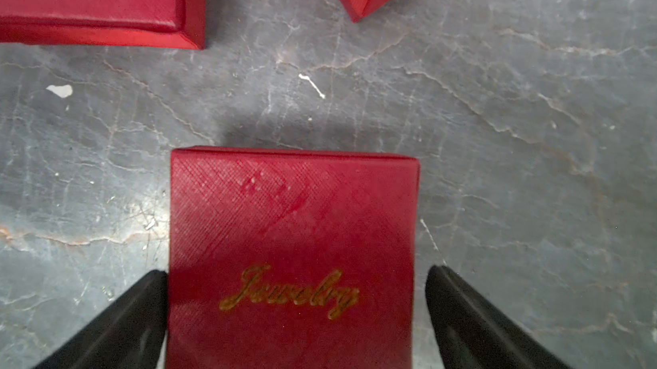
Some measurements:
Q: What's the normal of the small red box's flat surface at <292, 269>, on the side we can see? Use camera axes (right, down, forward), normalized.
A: (0.17, 0.18, -0.97)
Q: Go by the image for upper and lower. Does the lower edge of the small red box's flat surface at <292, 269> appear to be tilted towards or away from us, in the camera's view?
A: away
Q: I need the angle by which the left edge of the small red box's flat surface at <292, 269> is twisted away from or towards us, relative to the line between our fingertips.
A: 4 deg towards
